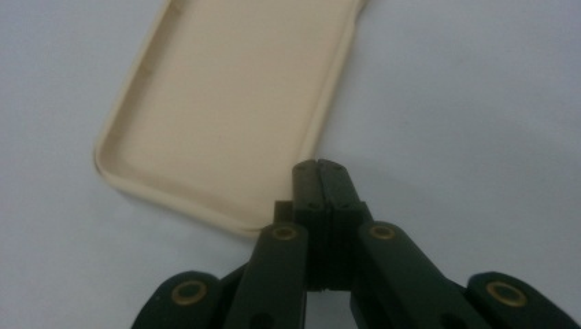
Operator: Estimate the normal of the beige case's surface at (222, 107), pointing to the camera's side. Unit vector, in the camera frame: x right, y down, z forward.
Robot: x=-0.09, y=-0.16, z=-0.98
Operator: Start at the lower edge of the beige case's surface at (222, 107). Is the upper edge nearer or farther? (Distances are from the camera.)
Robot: Farther.
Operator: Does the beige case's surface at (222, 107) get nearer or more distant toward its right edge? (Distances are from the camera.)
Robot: Nearer.
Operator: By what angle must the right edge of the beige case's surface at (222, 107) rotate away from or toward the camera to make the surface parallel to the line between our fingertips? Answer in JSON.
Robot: {"turn": "away", "degrees": 6}
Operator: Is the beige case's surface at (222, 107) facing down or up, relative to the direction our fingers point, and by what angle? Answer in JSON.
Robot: {"direction": "up", "degrees": 27}
